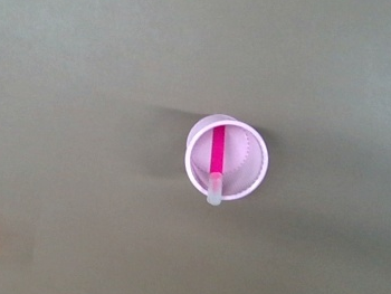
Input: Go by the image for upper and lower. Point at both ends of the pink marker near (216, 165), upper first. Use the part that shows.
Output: (219, 125) and (214, 205)
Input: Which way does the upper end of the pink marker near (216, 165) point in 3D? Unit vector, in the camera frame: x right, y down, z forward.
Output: (0.08, -0.78, 0.62)
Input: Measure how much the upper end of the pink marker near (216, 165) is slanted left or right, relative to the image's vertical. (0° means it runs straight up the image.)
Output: 4° right
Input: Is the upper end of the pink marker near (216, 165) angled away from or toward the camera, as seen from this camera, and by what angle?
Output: 36° away
